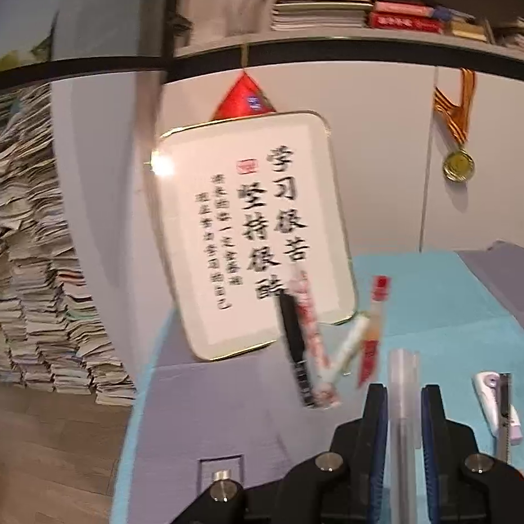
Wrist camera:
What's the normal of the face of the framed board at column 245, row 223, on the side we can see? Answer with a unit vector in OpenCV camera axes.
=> [0.11, -0.01, -0.99]
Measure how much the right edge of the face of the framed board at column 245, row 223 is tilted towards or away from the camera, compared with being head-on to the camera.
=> Away from the camera by 4°.
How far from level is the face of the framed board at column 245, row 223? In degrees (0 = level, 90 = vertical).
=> 65°.
